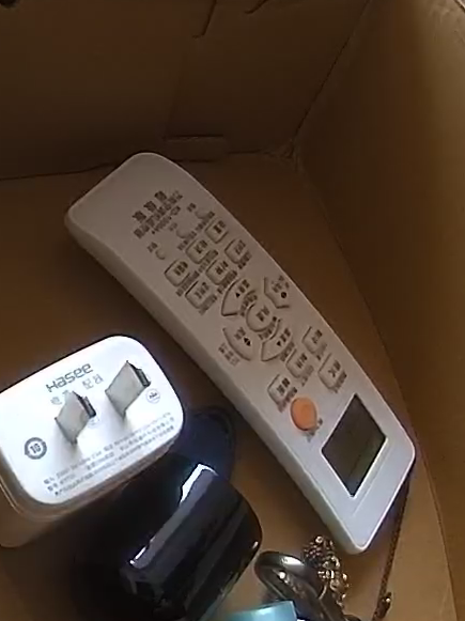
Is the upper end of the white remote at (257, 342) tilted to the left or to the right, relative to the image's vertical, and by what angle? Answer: To the left by 39 degrees.
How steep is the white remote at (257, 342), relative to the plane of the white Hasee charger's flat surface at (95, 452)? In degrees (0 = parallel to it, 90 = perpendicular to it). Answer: 5 degrees.
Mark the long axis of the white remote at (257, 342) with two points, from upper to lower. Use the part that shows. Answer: (100, 175) and (387, 529)
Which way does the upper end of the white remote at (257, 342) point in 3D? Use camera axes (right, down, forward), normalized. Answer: x=-0.68, y=-0.73, z=-0.07
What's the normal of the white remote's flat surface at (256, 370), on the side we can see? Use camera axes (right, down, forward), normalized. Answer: x=0.51, y=-0.41, z=-0.76
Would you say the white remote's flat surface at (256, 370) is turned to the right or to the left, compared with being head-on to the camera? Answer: To the right.
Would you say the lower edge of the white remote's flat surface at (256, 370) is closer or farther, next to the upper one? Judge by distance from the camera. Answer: Closer.
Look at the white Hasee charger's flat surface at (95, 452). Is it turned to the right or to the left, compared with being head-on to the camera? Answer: To the right.
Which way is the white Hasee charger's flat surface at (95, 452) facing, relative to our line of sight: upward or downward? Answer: Upward.
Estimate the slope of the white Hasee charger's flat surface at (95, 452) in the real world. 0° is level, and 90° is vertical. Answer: 1 degree.
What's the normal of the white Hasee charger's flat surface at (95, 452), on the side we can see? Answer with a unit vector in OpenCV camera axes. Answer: x=0.44, y=-0.45, z=-0.78
